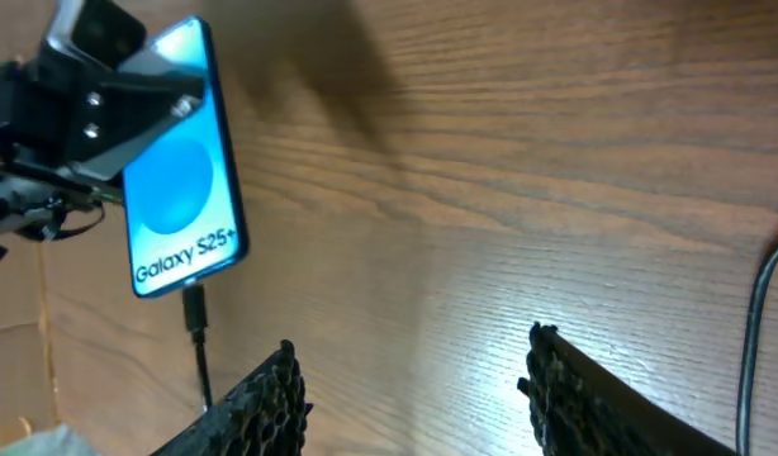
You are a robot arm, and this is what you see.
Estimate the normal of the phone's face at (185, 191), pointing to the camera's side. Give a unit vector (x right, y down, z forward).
x=-0.36, y=-0.18, z=-0.91

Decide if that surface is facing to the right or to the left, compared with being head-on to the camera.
Left.

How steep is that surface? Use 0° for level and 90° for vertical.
21°.

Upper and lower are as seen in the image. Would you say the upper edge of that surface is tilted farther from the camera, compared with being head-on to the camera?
Yep.

